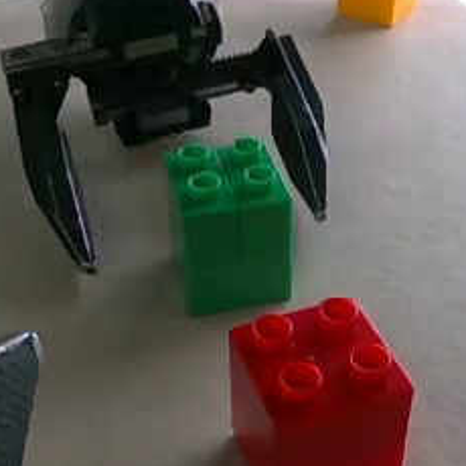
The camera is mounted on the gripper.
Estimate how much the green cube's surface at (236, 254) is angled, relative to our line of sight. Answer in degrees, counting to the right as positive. 12
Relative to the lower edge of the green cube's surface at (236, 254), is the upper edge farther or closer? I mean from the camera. closer
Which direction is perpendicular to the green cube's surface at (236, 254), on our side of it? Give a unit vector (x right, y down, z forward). (0.17, 0.58, -0.80)
